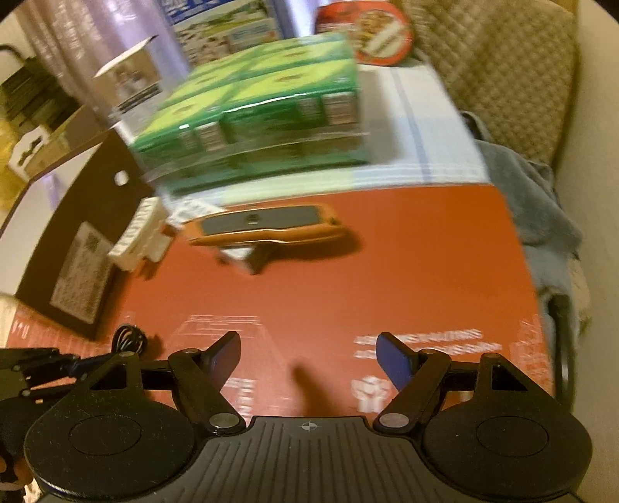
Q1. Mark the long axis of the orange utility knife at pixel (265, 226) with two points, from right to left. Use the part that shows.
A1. (345, 223) and (185, 232)

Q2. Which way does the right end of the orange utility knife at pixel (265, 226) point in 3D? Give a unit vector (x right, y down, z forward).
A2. x=0.99, y=-0.03, z=-0.15

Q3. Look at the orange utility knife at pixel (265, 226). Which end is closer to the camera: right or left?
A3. the right end

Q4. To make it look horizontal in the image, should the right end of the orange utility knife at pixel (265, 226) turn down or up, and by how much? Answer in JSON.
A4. {"turn": "down", "degrees": 4}

